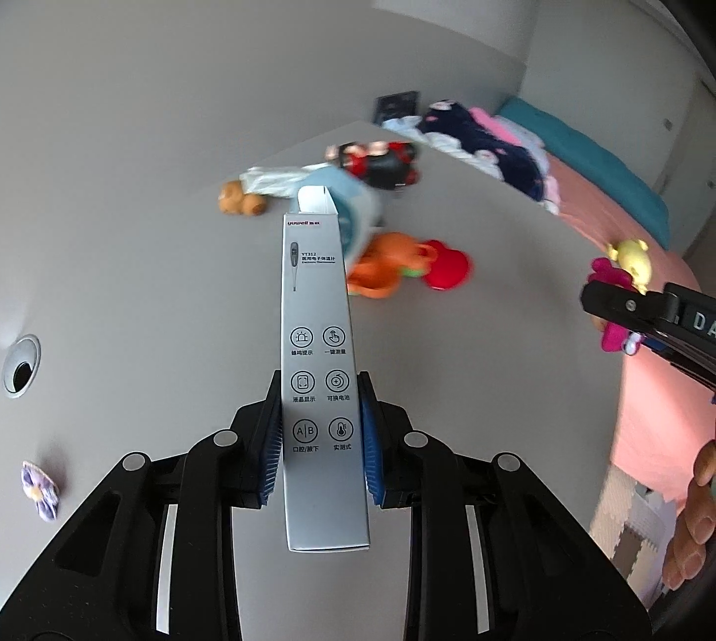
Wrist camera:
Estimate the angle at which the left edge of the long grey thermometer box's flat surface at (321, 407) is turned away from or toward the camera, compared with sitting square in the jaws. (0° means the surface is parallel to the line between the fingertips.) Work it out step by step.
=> Normal (right, down, forward): [0.14, -0.46, -0.88]
Line between the fingertips: [0.99, 0.01, 0.13]
Result: Toward the camera by 1 degree.
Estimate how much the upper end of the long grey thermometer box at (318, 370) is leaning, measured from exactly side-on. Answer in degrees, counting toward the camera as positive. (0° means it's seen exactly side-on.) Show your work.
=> Ends: upper (311, 187); lower (327, 552)
Axis, lower to upper (right, down, forward): [-0.10, -0.89, 0.45]
Result: -26
